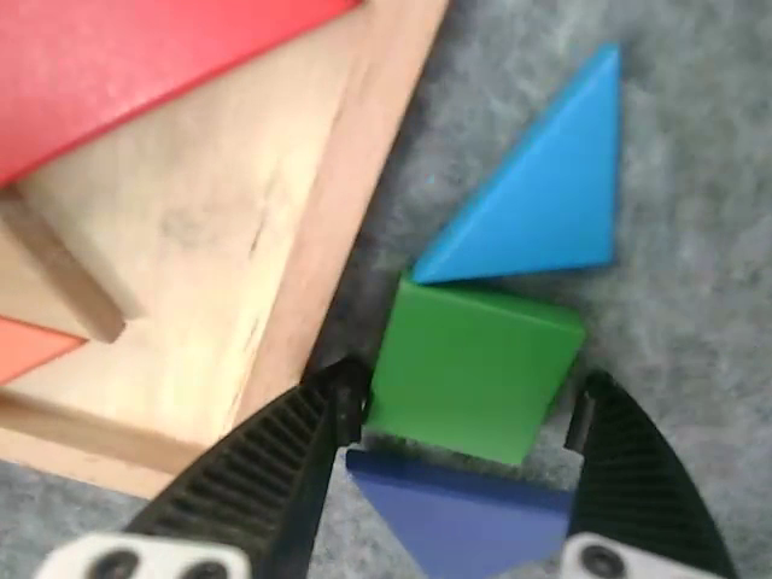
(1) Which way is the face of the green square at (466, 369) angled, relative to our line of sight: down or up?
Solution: Down
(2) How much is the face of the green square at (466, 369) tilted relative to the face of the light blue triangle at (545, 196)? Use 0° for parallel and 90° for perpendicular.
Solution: 1°
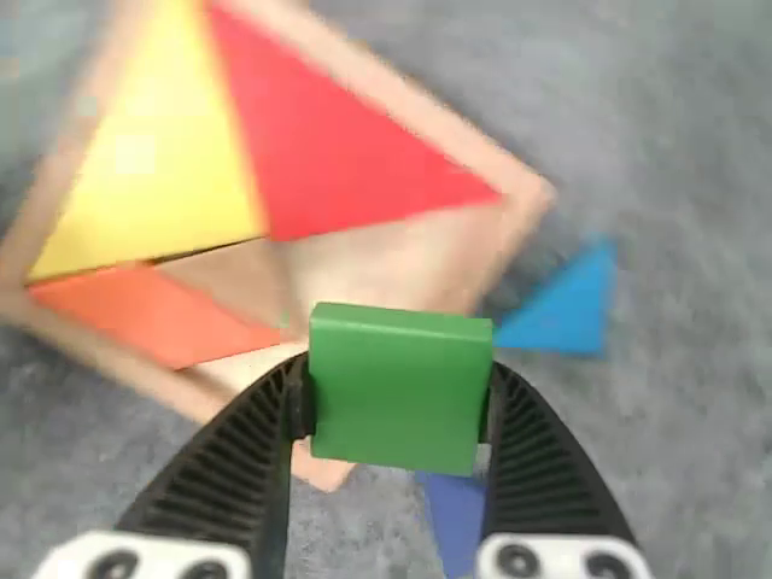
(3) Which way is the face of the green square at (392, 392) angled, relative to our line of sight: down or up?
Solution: Down
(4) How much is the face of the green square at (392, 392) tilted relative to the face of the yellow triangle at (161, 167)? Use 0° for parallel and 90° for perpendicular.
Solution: 10°
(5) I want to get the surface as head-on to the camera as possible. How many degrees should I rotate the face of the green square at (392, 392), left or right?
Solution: Turn it right by 9°
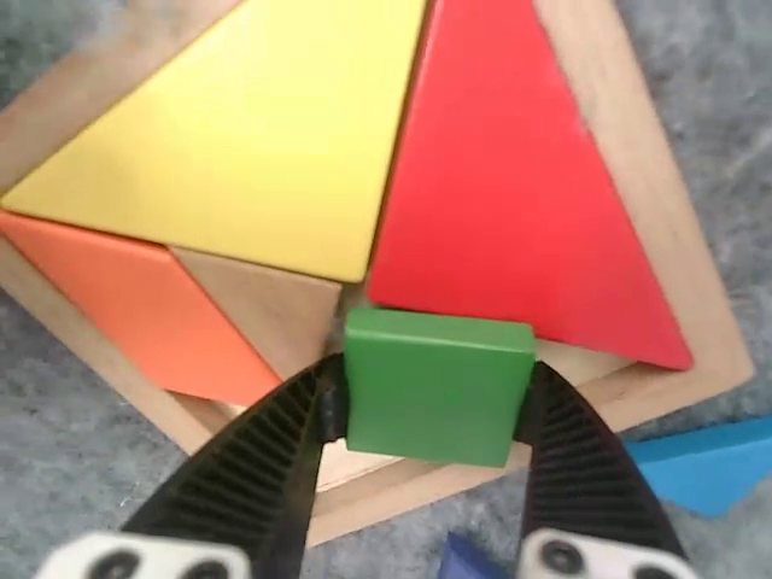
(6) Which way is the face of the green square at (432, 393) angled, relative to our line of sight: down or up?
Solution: Down
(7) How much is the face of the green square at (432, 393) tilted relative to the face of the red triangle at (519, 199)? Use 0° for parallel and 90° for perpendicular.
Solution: 8°
